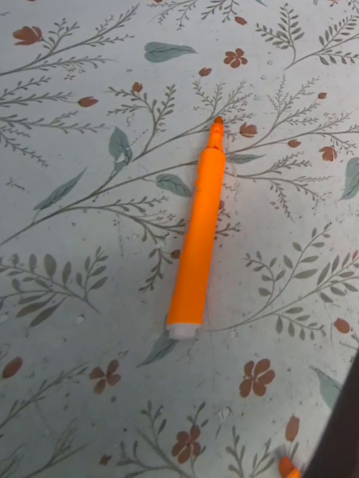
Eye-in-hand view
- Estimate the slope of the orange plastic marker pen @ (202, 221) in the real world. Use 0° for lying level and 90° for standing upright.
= 0 degrees
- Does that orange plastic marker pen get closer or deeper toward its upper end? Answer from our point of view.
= Deeper
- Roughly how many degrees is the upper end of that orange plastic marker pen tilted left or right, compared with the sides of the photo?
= 9 degrees right
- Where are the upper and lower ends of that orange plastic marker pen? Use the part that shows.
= (220, 116) and (183, 339)
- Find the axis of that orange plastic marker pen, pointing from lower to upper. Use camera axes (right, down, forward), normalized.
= [0.12, -0.95, 0.30]
